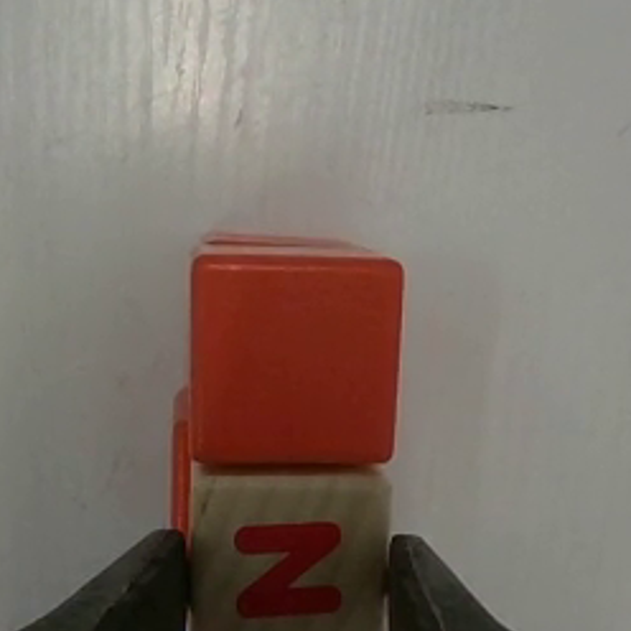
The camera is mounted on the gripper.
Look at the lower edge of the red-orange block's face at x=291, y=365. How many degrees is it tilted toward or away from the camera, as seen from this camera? Away from the camera by 9°.
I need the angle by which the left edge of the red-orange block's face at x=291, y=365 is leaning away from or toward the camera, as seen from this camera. Toward the camera by 5°.
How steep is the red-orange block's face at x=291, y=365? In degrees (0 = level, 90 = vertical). 1°.
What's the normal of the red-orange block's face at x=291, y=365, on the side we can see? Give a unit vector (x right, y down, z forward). x=0.11, y=0.11, z=-0.99
